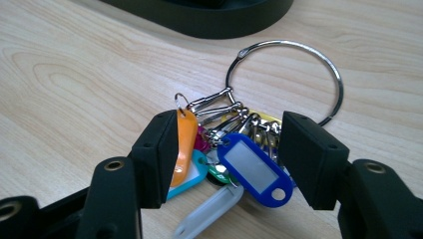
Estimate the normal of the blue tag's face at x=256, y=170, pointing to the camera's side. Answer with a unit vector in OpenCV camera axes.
x=-0.21, y=-0.07, z=-0.98

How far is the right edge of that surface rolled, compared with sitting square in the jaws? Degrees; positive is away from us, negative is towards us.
-13

